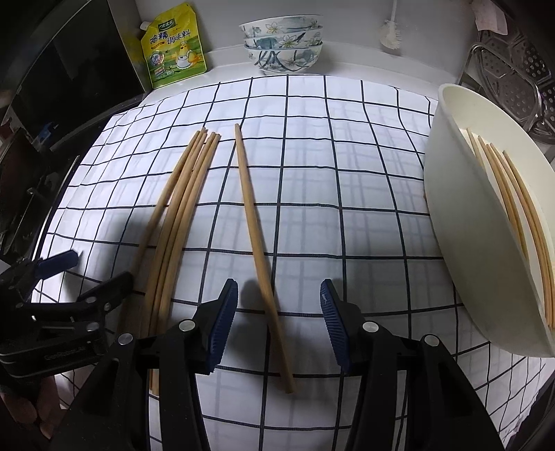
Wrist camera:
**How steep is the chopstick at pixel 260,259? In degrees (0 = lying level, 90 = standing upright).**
0 degrees.

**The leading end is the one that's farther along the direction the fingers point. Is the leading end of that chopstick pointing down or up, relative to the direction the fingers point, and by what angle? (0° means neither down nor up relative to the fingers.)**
Up by 50 degrees.

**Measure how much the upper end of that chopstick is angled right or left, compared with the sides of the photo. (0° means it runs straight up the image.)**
Left by 12 degrees.

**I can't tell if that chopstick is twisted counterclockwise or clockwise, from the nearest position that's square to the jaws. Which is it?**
Counterclockwise.

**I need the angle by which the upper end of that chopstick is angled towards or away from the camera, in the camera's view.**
Away by 31 degrees.

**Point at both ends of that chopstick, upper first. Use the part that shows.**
236,124 and 291,392

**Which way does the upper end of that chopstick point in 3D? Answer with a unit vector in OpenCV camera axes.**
[-0.22, -0.86, 0.46]

